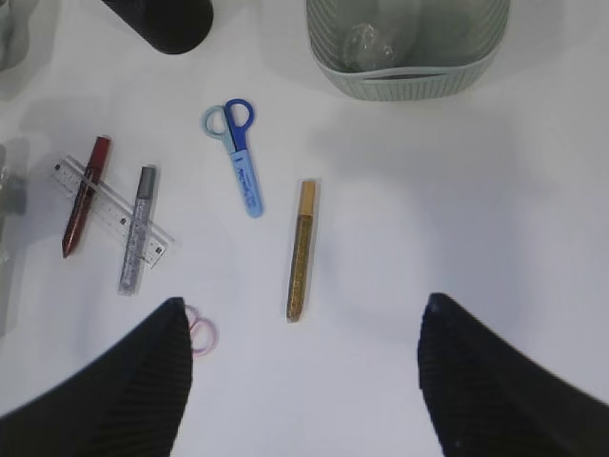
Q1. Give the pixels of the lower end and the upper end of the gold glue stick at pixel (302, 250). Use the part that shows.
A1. (294, 322) and (310, 180)

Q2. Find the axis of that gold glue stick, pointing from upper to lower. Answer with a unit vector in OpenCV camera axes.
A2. x=-0.11, y=0.99, z=-0.09

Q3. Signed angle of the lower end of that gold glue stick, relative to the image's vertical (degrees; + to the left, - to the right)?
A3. 6

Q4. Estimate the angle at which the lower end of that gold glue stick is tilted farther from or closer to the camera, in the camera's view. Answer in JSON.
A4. {"direction": "closer", "degrees": 2}

